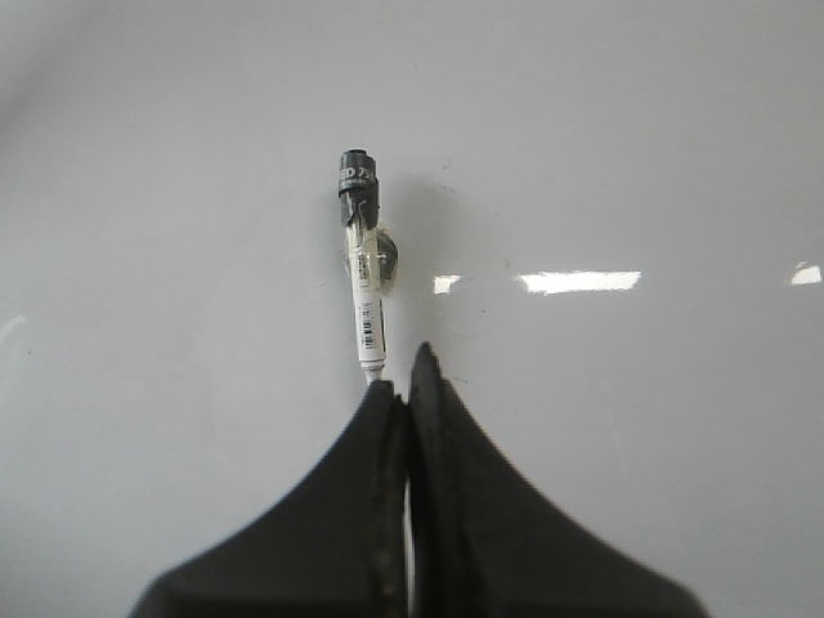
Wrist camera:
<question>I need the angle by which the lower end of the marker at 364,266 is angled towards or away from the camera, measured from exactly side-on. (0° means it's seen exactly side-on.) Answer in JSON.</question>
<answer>{"direction": "away", "degrees": 20}</answer>
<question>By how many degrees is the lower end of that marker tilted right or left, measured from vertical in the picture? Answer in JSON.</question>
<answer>{"direction": "right", "degrees": 5}</answer>
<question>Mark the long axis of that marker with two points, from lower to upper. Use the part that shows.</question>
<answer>374,381 and 354,149</answer>
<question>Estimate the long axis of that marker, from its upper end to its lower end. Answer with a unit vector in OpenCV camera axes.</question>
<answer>x=0.06, y=0.92, z=0.39</answer>
